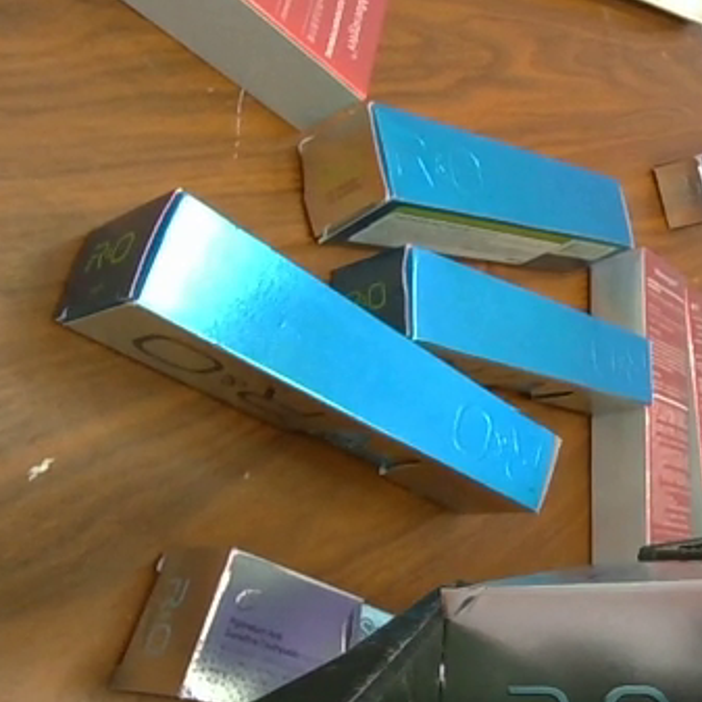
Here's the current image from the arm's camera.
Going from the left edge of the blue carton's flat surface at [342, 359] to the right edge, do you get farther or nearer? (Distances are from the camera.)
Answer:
Farther.
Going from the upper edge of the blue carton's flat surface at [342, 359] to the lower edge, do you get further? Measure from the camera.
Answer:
No.
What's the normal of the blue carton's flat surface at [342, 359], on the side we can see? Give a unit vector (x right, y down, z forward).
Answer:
x=0.61, y=-0.17, z=-0.77
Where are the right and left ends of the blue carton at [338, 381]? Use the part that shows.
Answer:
[546, 494] and [85, 242]
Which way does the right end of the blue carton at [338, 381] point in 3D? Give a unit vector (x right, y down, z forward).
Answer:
x=0.76, y=0.46, z=0.47
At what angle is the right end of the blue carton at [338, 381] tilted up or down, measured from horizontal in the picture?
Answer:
Down by 29°.
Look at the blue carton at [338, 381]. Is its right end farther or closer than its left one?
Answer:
Farther.
